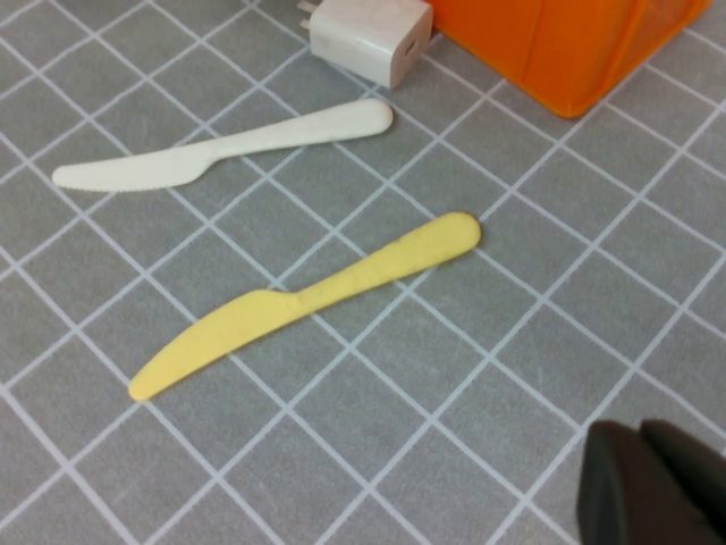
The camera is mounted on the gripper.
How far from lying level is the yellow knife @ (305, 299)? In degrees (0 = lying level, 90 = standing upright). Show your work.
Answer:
Ends: right (478, 224); left (122, 377)
Axis, left to right (right, down, forward): (0.90, -0.39, 0.18)
Up: (-0.01, -0.48, -0.88)
Result: 1°
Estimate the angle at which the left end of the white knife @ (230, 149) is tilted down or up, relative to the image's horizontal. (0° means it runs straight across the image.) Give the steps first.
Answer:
Ends: left (57, 192); right (391, 108)
Result: 14° down
